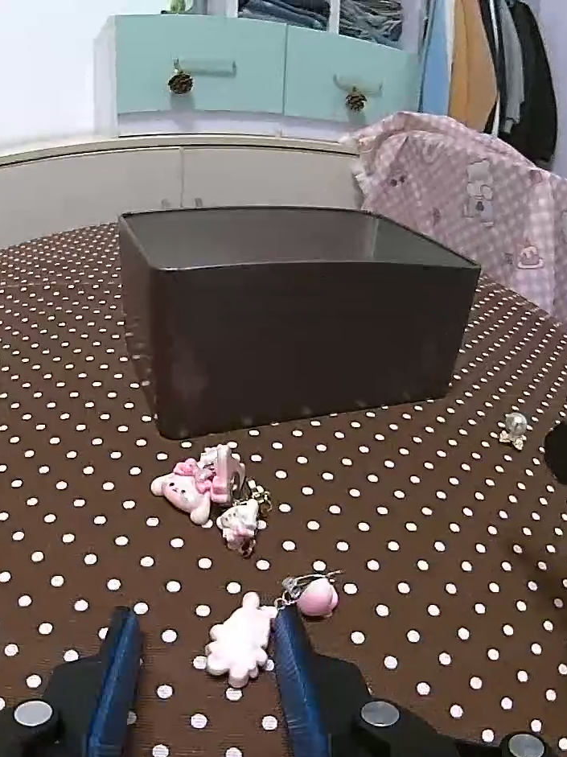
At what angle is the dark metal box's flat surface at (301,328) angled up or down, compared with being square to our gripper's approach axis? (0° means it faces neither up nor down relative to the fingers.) 30 degrees down
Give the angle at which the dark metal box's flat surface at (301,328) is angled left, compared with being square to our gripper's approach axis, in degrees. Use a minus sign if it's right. -19
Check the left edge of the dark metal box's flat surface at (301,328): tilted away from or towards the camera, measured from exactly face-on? towards the camera
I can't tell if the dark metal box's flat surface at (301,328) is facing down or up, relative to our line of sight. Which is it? down
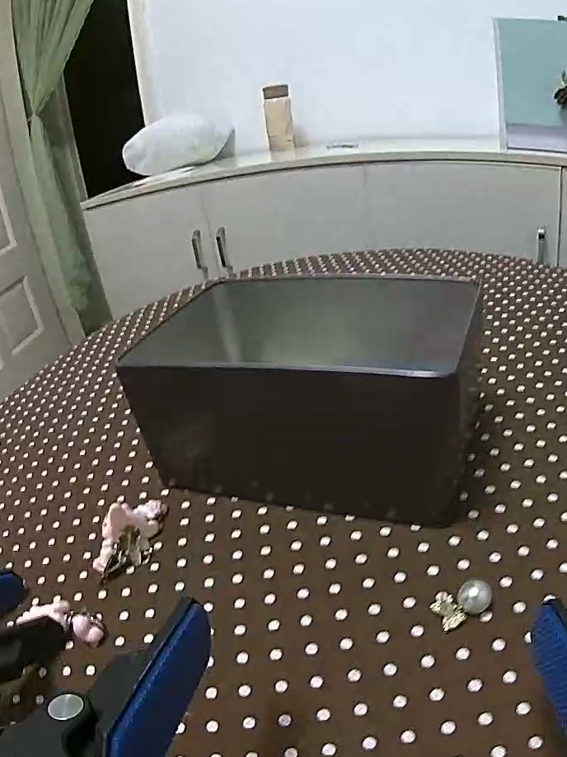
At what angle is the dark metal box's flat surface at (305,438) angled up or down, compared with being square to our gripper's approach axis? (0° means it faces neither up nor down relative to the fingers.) 27 degrees down
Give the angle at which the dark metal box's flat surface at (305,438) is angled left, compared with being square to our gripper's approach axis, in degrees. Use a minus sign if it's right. 18
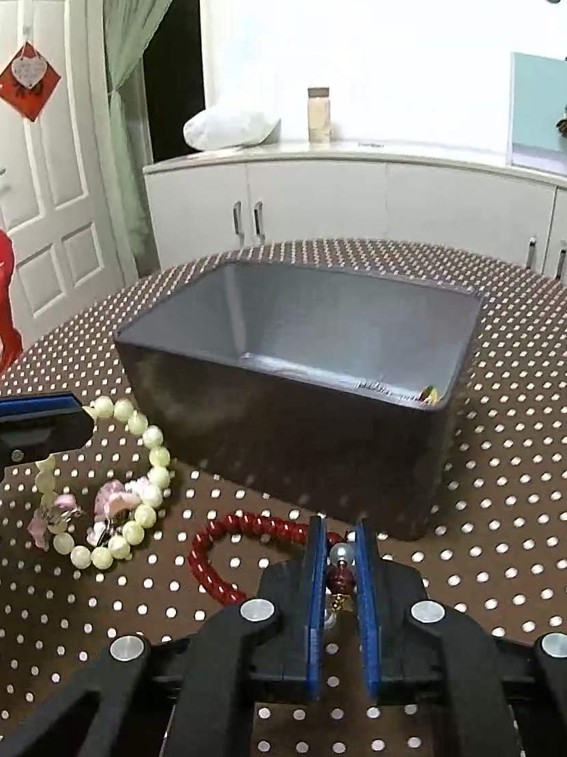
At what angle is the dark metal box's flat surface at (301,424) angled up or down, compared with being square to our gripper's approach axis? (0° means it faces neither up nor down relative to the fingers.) 27 degrees down
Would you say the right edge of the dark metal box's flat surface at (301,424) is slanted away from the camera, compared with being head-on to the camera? no
